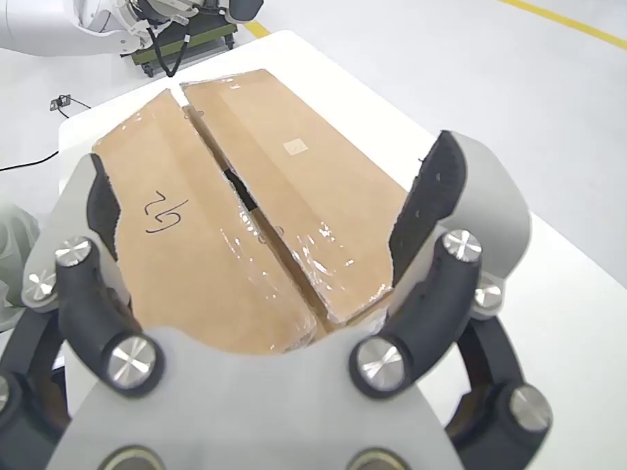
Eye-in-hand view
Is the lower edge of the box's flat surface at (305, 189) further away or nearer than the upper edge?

nearer

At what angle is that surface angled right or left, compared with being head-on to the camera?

1° right

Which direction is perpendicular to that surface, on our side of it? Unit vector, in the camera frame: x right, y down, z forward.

(0.03, -0.54, -0.84)

